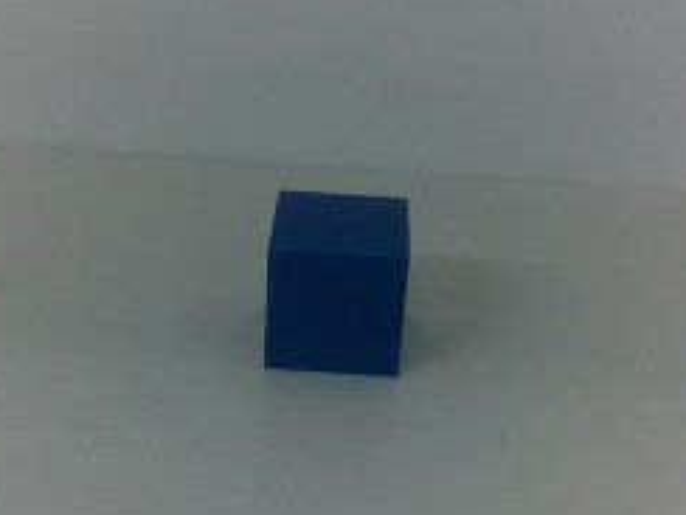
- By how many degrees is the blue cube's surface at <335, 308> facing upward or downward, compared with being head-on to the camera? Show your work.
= Normal (right, down, forward): x=-0.03, y=0.50, z=-0.87
Result: down by 32 deg
